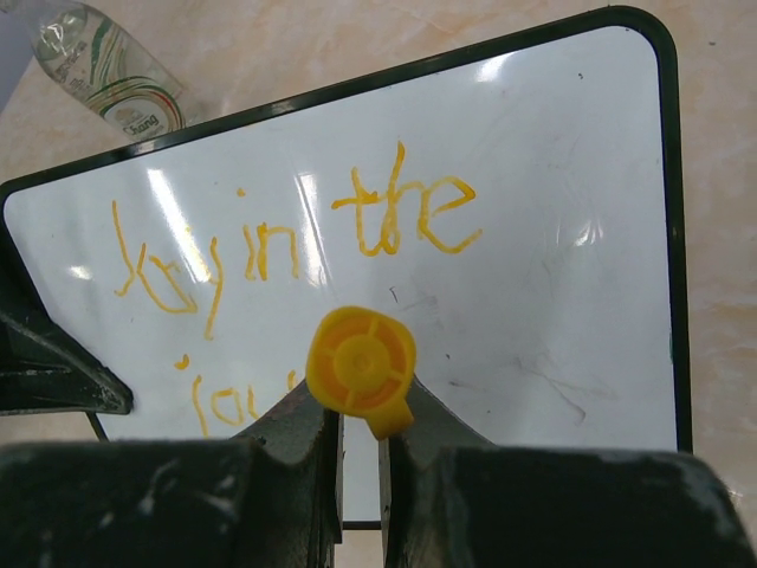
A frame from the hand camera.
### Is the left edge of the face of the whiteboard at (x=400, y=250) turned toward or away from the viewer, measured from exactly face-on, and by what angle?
11° away

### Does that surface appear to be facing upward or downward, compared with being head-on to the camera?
down

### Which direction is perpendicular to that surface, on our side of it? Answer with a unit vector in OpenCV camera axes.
(-0.22, 0.33, -0.92)

